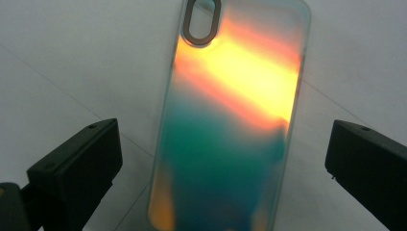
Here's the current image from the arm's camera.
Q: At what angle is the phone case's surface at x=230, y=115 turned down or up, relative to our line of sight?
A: Down by 1 degree
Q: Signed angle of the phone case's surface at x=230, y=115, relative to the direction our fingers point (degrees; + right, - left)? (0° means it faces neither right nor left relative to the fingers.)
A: -3
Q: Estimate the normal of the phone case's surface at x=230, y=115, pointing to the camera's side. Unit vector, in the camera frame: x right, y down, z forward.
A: [-0.04, 0.01, -1.00]
